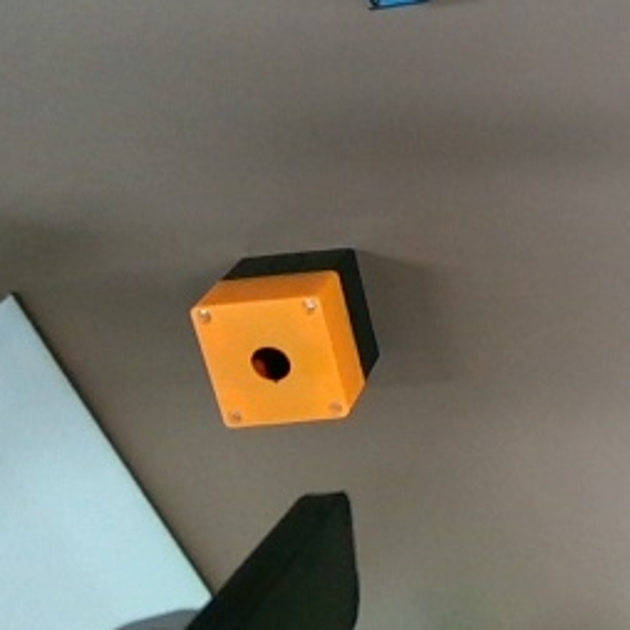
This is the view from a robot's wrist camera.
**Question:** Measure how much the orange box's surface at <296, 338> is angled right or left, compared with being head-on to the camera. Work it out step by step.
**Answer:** Normal (right, down, forward): [-0.31, 0.47, -0.82]
Result: 22 deg left

